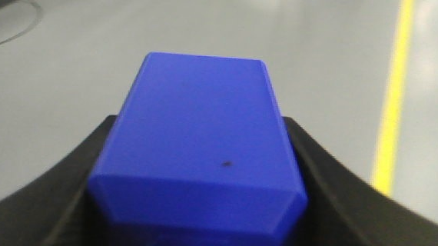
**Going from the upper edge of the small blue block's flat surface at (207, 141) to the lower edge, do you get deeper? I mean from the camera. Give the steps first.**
Normal (right, down, forward): x=0.05, y=-0.82, z=-0.57
Result: Nope.

